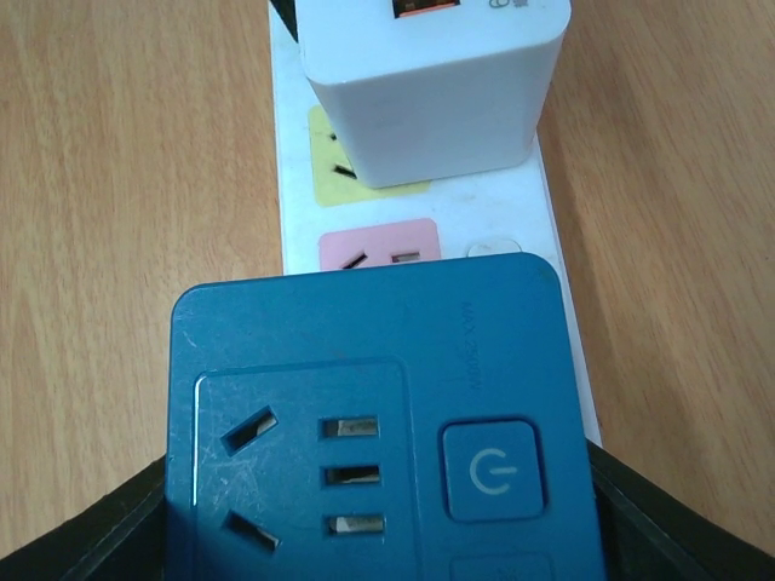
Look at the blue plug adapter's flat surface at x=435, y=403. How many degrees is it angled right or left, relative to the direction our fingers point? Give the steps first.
Normal (right, down, forward): [-0.13, -0.22, -0.97]
Fingers: [0.00, -0.44, 0.90]
Result: 9 degrees left
